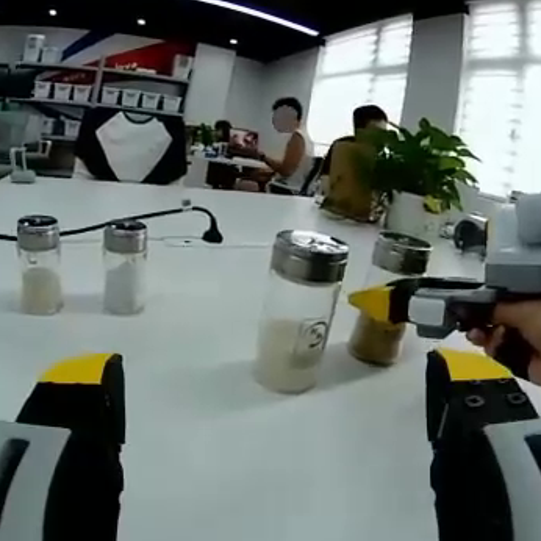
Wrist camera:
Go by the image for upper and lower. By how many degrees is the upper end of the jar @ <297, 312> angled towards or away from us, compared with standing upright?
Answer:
2 degrees away from us.
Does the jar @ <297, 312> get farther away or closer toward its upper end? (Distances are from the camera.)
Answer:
Closer.
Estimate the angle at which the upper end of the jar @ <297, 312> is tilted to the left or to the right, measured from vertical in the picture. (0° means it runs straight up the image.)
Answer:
11 degrees to the right.
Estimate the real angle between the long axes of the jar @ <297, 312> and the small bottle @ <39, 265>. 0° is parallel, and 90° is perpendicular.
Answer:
2 degrees.
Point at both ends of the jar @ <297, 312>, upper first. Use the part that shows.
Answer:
<312, 232> and <280, 391>
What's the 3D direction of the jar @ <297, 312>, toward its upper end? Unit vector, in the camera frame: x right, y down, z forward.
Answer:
[0.15, -0.93, -0.33]
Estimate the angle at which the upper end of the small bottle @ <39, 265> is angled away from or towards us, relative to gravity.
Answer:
0 degrees.
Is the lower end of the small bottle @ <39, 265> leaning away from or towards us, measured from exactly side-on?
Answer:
Away from us.
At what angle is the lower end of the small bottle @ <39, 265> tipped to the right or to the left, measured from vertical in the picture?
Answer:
4 degrees to the right.
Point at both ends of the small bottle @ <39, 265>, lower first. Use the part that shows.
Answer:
<44, 314> and <37, 216>
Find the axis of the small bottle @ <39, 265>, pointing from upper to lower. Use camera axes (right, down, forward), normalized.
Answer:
[-0.17, 0.92, 0.35]
